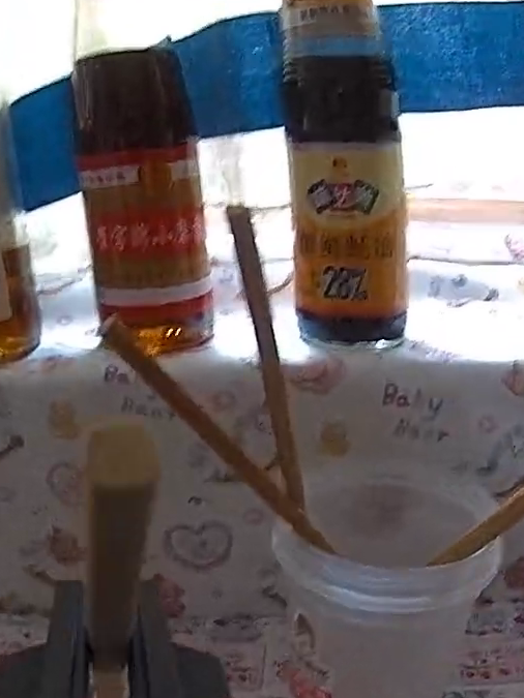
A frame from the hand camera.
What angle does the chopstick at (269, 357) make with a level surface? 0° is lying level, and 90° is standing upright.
70 degrees
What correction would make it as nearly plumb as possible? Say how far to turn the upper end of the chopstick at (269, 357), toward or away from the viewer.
turn it away from the viewer by 19 degrees
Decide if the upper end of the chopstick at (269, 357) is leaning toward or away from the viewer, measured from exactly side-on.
toward the viewer
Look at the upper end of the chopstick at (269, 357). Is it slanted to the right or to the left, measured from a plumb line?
to the left
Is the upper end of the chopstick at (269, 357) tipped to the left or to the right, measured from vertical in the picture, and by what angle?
to the left by 11 degrees
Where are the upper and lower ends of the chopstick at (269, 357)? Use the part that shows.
(235, 204) and (295, 512)
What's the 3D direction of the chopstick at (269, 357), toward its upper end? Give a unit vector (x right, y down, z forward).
x=-0.16, y=-0.82, z=-0.55
